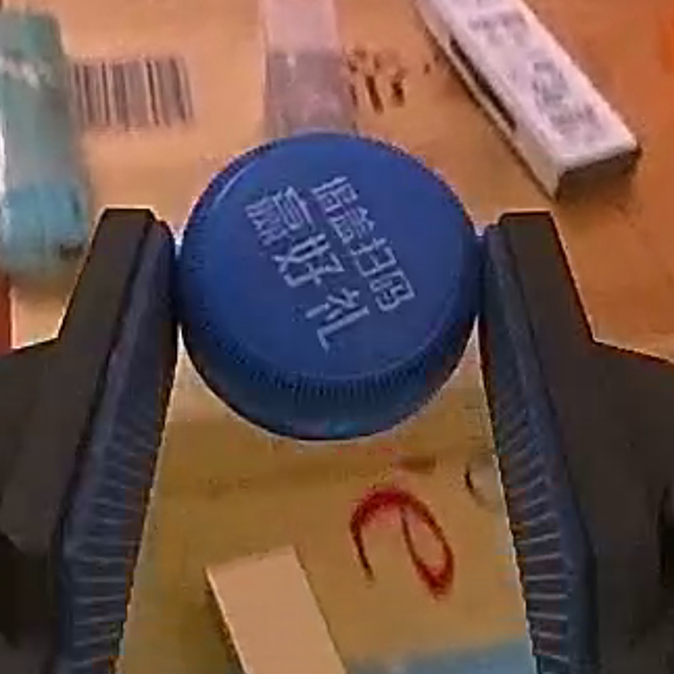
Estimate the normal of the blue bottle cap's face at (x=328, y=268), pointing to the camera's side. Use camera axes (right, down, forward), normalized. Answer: (0.01, -0.29, -0.96)
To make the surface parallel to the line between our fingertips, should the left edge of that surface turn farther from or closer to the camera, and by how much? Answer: 0 degrees.
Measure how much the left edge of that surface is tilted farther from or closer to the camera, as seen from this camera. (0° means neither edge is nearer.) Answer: 1 degree closer.
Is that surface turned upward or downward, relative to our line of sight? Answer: Up.
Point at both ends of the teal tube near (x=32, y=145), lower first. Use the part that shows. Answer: (x=44, y=284) and (x=22, y=6)
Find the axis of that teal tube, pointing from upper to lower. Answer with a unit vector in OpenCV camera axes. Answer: (0.23, 0.79, -0.56)
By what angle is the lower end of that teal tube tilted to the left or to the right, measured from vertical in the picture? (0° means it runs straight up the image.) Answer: 5 degrees right.
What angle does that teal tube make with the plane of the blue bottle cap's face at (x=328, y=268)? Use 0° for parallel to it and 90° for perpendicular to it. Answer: 18 degrees.
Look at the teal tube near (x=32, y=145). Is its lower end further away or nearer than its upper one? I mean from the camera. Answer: Nearer.
